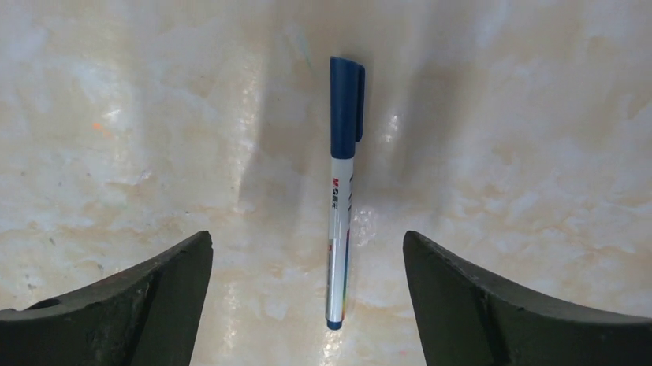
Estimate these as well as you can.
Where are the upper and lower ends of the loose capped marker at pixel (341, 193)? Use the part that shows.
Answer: (349, 57) and (334, 329)
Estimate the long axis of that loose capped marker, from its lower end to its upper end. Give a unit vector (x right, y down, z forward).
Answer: x=0.03, y=-0.92, z=-0.39
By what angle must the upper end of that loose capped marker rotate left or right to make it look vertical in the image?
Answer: Turn it 3° left
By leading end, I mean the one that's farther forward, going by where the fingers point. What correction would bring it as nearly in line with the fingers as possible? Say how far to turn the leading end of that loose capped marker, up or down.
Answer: Turn it 65° down
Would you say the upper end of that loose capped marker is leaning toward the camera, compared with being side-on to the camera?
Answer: Yes
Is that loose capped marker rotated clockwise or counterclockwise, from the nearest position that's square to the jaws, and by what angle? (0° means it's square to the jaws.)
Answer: 1° clockwise
